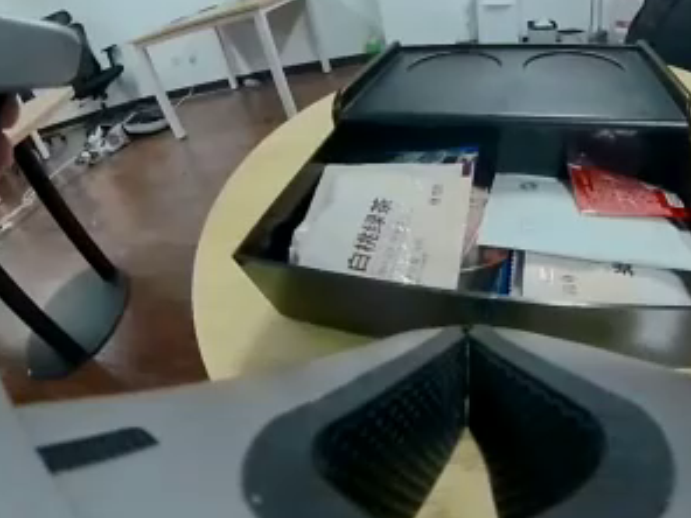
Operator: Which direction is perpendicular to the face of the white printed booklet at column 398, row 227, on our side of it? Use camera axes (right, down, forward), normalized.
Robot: [-0.27, -0.50, -0.83]
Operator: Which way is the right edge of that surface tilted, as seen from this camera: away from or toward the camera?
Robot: Toward.
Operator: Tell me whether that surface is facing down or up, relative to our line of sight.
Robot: Up.
